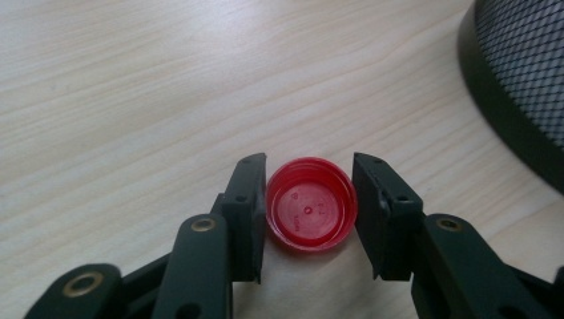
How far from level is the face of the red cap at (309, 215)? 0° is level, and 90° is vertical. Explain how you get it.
Normal (right, down, forward): x=0.04, y=-0.48, z=-0.88
Up: x=0.08, y=-0.47, z=-0.88
Result: 2 degrees.
